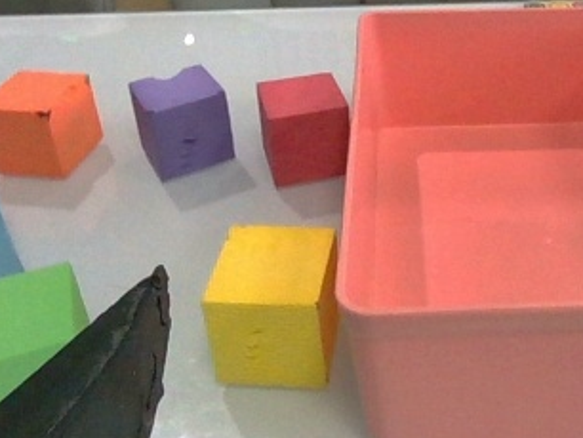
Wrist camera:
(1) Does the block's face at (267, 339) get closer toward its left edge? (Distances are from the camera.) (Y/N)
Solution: N
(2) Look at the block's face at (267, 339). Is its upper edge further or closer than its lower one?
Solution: Closer
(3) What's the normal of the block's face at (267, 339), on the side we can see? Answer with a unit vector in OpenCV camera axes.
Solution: [-0.19, 0.62, -0.77]
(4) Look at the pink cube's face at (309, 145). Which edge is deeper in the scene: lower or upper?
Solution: Lower
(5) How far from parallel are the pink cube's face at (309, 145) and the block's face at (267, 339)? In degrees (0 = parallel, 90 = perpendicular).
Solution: 18°
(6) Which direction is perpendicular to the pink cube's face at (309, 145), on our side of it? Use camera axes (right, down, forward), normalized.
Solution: [0.13, 0.62, -0.78]
